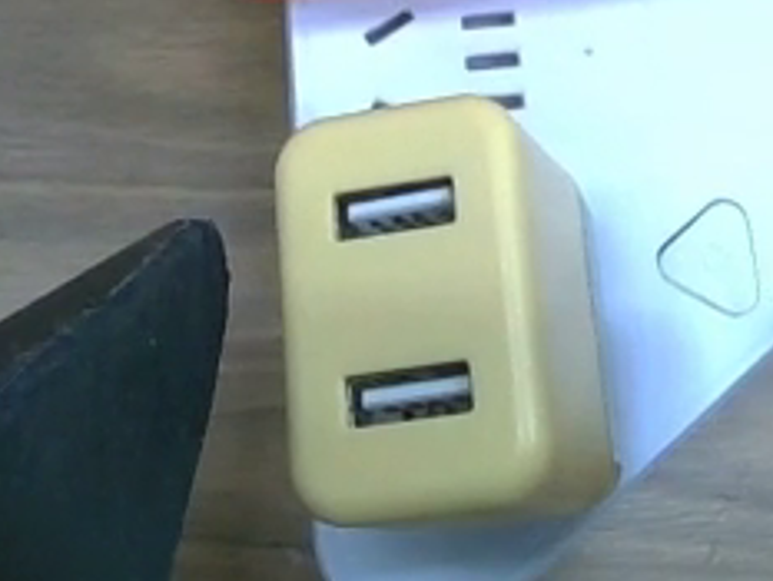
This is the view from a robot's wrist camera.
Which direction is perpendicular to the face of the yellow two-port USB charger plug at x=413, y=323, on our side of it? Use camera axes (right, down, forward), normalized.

x=-0.17, y=-0.15, z=-0.97

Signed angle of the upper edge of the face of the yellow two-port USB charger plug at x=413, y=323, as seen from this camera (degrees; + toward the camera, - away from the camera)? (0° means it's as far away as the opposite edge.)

-7

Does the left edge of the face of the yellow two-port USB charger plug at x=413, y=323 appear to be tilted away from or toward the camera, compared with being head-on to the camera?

Away.

